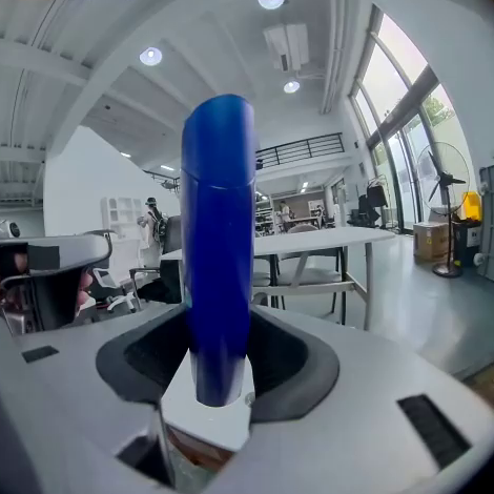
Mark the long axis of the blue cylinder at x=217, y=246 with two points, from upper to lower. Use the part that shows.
x=215, y=94 and x=221, y=406
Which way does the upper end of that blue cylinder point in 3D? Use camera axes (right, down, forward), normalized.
(0.01, -0.97, -0.23)
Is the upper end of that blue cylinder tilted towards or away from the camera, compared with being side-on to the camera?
Towards the camera
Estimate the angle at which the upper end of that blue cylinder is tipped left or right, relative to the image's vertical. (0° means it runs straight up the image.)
1 degree left
